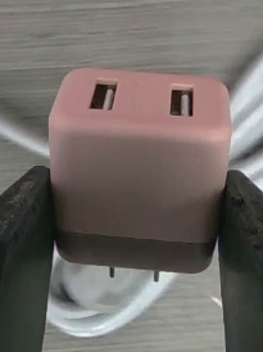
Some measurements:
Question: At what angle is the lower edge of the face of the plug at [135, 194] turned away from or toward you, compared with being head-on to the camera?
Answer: away from me by 39°

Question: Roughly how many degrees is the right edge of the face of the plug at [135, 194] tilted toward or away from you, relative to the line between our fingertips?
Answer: toward me by 4°

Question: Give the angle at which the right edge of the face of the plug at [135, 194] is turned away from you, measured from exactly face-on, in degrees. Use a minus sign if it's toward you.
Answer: -6

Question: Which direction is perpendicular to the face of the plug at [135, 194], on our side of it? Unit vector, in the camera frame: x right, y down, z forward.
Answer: x=-0.09, y=0.59, z=-0.80

